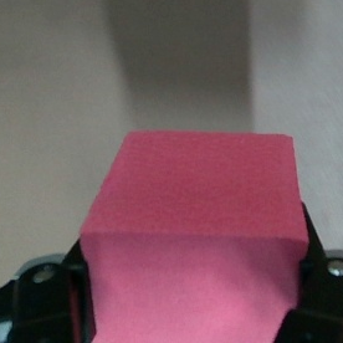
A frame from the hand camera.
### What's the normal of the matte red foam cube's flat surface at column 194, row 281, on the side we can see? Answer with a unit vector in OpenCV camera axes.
(-0.14, 0.42, -0.90)

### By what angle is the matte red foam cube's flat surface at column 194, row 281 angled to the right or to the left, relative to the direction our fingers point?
Left by 2 degrees

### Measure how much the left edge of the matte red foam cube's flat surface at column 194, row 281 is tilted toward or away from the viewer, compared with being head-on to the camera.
Away by 6 degrees

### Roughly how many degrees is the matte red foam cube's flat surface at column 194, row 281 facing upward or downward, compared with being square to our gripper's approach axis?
Down by 4 degrees

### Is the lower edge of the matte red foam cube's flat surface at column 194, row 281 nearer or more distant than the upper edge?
More distant

